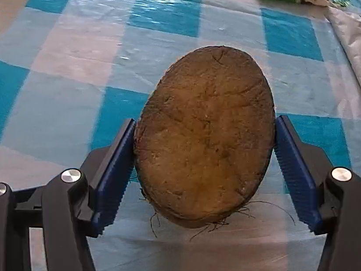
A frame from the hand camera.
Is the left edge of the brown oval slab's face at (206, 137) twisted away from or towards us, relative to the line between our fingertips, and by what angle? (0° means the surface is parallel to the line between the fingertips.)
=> towards by 5°
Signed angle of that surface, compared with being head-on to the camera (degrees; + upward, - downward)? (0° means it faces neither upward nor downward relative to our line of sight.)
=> 20
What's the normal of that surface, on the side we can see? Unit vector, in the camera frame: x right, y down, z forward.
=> [0.01, -0.35, -0.94]
